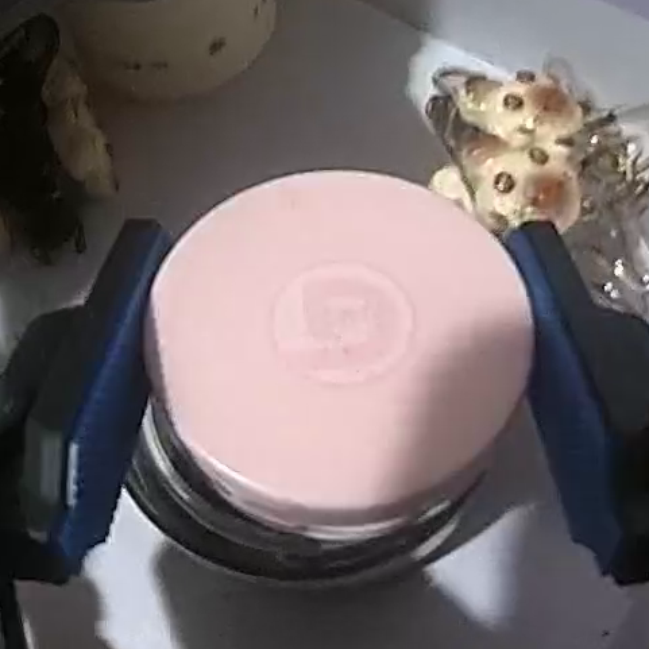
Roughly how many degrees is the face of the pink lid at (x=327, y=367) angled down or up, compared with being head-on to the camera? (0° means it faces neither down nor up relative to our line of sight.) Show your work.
Normal (right, down, forward): [-0.03, -0.42, -0.91]
Result: 22 deg up

